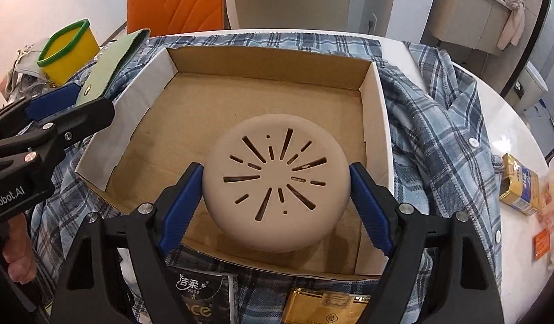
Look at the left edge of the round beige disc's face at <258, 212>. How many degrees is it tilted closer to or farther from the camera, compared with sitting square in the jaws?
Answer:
Farther by 2°
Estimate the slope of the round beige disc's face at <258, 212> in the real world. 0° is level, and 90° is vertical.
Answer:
1°
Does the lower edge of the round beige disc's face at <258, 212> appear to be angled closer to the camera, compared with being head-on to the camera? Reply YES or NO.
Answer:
YES
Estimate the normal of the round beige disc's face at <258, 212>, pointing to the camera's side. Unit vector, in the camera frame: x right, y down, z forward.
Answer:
(-0.03, -0.43, -0.90)
